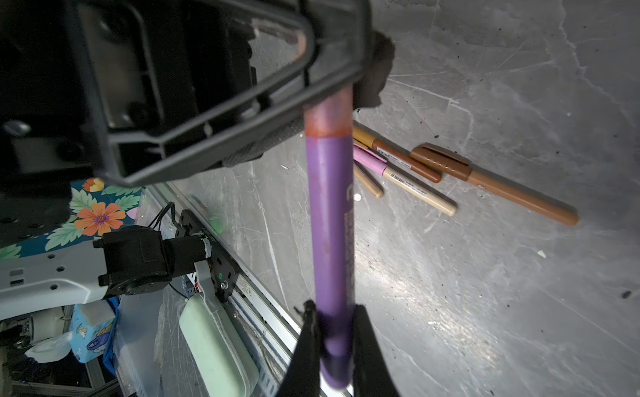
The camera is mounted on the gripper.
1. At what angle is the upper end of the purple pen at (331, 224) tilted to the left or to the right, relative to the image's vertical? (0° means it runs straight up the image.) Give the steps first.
Ends: upper (326, 86); lower (338, 388)
Result: left by 2 degrees
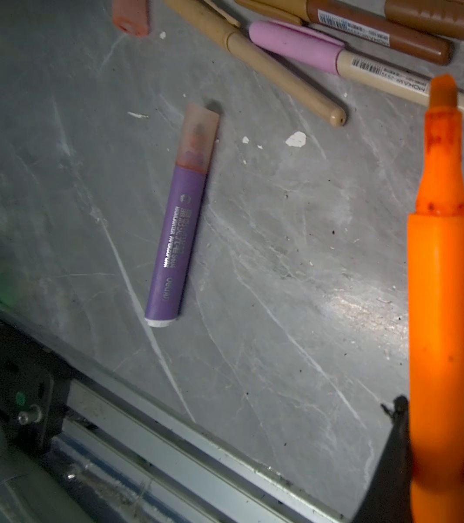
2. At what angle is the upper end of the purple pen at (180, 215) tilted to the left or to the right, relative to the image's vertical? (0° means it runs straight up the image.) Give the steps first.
Ends: upper (202, 107); lower (158, 327)
Result: right by 11 degrees
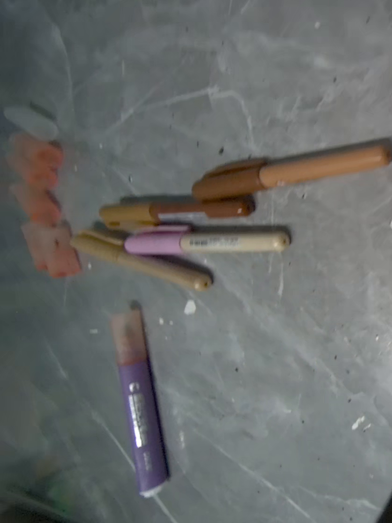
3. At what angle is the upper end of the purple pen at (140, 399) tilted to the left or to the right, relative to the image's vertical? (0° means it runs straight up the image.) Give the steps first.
Ends: upper (123, 311); lower (157, 493)
Result: left by 11 degrees
